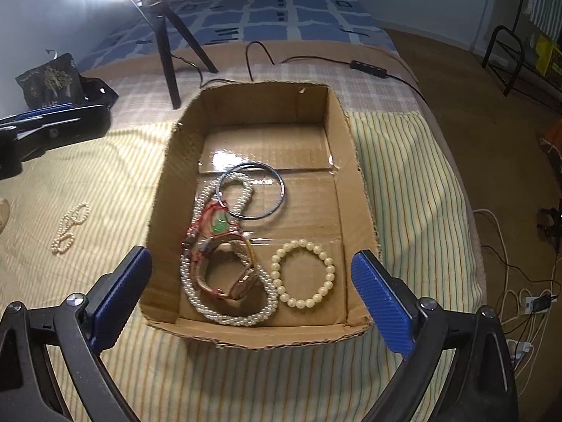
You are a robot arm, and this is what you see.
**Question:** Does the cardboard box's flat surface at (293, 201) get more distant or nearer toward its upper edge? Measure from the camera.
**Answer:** more distant

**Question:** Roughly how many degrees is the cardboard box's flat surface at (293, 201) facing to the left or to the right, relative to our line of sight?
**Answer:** right by 4°

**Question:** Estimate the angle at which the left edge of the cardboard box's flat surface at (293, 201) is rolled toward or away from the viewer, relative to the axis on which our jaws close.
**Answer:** away by 6°

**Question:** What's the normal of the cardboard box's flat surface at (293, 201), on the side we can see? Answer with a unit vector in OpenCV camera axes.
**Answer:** x=0.01, y=-0.45, z=-0.89

